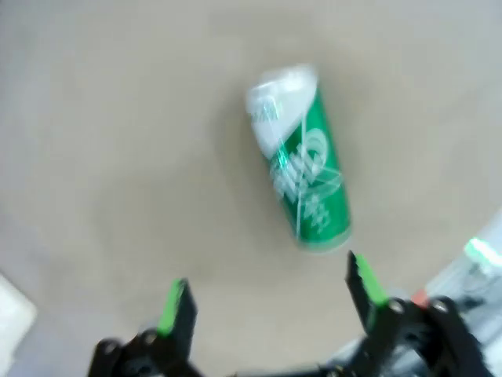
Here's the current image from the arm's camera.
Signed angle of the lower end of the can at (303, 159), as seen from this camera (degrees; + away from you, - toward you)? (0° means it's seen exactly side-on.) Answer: 19
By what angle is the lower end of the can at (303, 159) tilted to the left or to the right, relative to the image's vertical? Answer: right by 18 deg
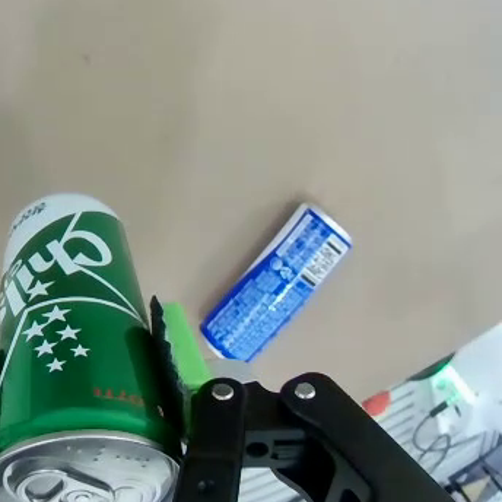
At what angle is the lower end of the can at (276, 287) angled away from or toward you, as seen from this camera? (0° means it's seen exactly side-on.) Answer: away by 3 deg
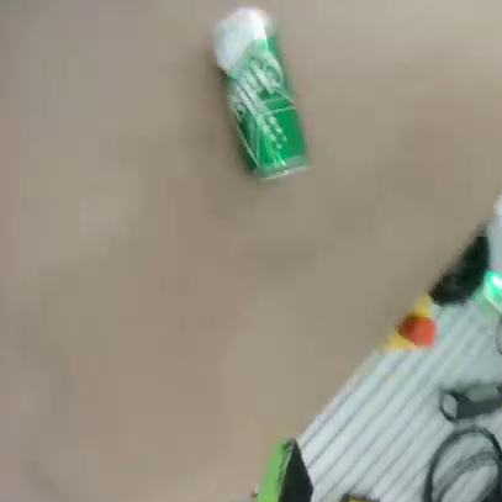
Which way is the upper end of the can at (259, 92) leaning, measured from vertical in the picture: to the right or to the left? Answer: left
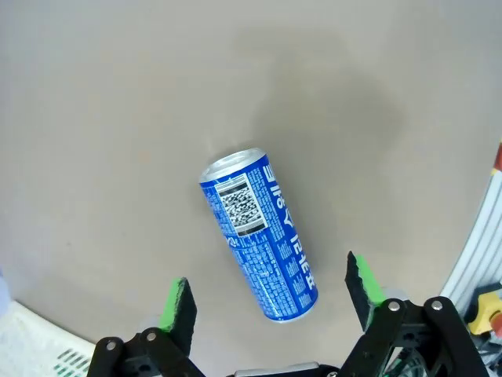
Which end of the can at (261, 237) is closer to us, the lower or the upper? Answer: upper
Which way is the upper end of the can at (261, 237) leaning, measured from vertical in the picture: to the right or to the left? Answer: left
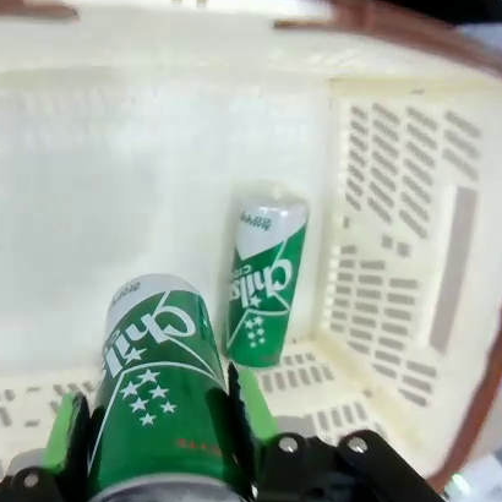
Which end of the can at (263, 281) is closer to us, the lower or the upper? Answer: upper
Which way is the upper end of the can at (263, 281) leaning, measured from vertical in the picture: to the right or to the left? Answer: right
